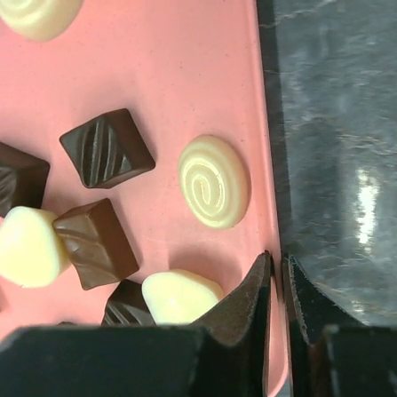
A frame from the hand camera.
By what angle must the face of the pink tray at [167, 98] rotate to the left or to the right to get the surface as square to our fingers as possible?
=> turn it 13° to the right
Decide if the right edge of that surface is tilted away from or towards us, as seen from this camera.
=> towards us
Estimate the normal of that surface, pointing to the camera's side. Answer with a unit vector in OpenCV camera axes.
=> [-0.40, 0.19, -0.90]
